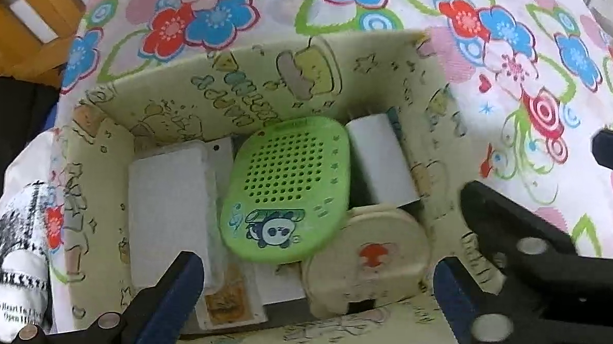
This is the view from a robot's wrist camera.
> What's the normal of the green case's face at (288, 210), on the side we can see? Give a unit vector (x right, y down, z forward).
x=-0.33, y=-0.55, z=-0.76
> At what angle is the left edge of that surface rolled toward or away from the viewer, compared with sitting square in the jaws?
away from the viewer by 19°
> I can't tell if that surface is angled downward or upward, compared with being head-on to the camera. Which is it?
upward
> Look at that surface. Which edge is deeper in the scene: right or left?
the left edge
